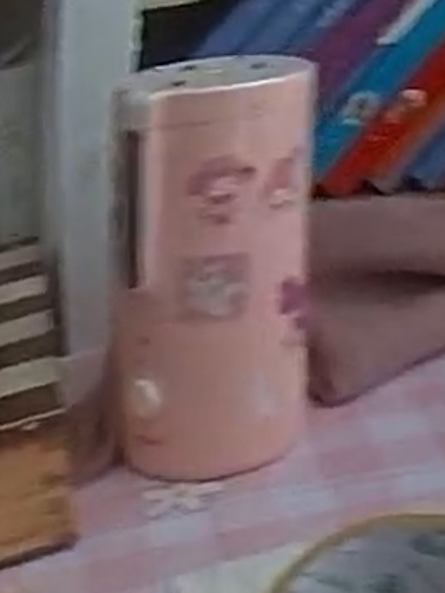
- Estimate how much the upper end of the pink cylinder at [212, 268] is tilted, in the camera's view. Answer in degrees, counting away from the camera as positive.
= -18
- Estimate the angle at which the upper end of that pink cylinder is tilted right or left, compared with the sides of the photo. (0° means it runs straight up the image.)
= Right by 2°
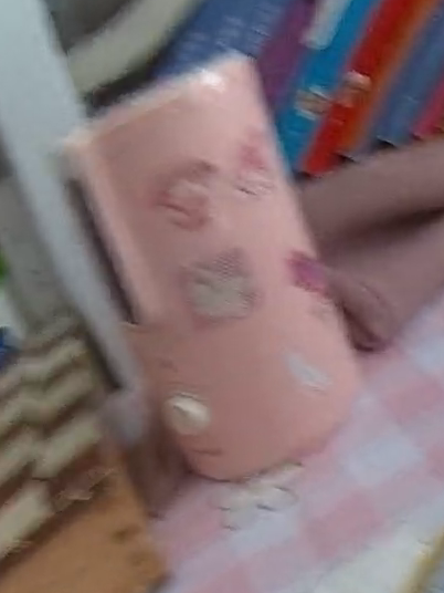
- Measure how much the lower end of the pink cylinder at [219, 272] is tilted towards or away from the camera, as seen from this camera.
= Away from the camera by 17°
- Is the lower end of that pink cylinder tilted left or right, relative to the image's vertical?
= Right
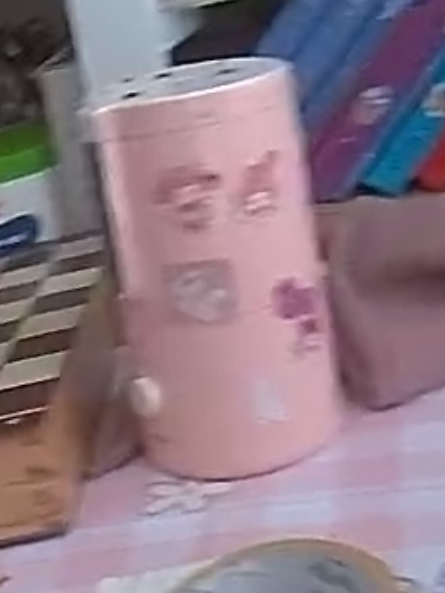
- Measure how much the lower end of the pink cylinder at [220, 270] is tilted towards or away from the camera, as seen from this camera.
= Away from the camera by 17°
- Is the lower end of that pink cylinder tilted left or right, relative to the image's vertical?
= Right
